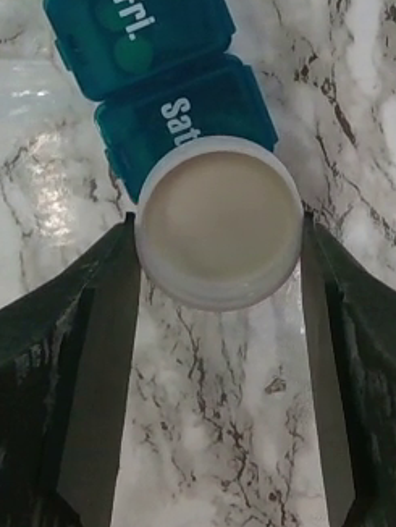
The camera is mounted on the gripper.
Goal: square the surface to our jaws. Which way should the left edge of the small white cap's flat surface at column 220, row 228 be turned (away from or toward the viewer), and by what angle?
Turn it 4° away from the viewer.
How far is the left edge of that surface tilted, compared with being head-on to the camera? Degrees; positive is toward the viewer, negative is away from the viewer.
2
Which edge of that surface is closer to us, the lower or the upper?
Upper.
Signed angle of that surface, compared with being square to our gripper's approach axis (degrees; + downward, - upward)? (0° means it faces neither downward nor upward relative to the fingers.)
-41
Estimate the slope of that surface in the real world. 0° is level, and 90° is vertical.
6°.
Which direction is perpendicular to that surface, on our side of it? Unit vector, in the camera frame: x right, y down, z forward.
x=0.00, y=0.32, z=-0.95
